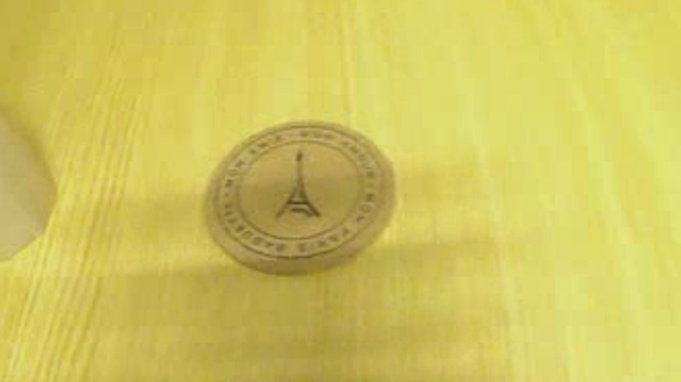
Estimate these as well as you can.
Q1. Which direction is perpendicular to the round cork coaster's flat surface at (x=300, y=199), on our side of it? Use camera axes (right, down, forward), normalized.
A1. (-0.11, -0.58, -0.81)

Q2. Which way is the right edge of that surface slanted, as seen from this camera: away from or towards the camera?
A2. towards the camera

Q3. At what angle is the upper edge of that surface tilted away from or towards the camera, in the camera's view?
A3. away from the camera by 35 degrees

